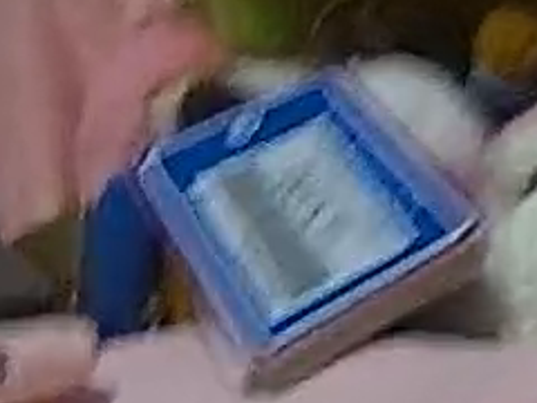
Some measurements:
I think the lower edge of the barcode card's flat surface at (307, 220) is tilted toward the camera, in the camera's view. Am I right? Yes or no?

yes

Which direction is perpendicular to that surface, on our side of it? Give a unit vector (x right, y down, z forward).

[-0.30, -0.78, -0.56]

